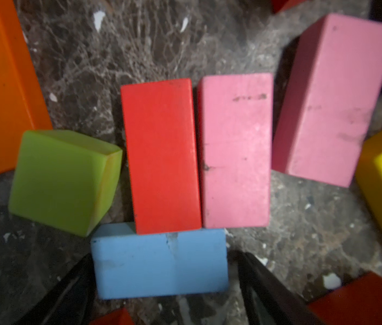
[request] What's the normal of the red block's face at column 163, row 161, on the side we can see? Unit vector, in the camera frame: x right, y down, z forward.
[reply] (0.12, 0.15, -0.98)
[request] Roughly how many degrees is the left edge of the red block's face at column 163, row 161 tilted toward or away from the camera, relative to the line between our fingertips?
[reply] away by 1 degree
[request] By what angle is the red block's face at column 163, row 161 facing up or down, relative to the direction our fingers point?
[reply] up by 20 degrees
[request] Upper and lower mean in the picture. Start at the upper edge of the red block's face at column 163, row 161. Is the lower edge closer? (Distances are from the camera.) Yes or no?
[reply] no
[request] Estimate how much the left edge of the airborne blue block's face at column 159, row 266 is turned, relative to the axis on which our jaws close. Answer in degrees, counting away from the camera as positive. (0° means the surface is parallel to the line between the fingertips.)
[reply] 3
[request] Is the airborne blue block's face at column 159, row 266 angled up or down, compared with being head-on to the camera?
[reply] down
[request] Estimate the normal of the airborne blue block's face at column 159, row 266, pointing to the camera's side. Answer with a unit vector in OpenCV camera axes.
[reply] (0.09, 0.14, -0.99)
